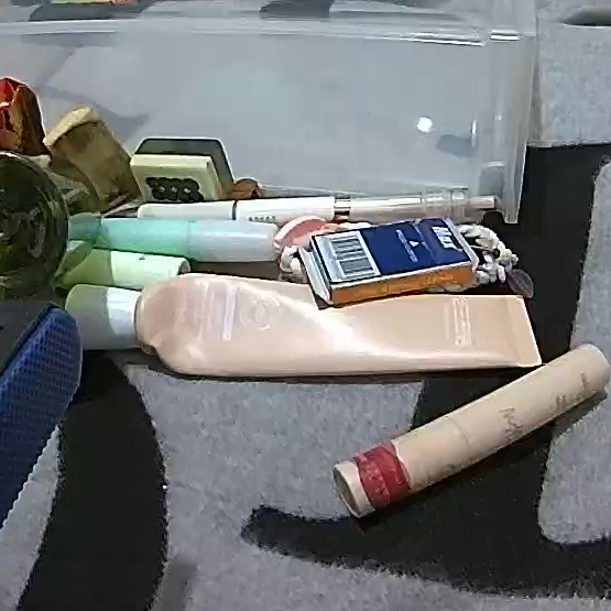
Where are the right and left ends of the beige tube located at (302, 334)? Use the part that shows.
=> (540, 337) and (66, 312)
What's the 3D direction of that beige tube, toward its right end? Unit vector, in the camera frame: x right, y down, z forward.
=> (0.99, 0.04, -0.10)
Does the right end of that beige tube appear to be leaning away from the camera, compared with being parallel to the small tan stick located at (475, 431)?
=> Nope
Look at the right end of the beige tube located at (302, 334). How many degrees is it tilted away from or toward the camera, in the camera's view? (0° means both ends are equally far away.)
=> Toward by 7°
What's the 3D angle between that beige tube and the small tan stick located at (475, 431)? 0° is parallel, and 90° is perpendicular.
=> 31°
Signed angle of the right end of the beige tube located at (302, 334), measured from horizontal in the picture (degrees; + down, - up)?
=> 3
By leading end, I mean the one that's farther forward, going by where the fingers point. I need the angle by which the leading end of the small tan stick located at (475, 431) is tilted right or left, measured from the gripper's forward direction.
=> Right by 62°
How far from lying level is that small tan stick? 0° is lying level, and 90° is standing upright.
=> 5°
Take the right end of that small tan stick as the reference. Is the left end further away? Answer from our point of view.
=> Nope
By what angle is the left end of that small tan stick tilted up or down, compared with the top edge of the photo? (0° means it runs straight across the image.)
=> Down by 27°
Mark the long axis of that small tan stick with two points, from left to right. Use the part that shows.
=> (340, 495) and (605, 358)
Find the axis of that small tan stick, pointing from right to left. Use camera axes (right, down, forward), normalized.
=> (-0.91, 0.32, -0.27)
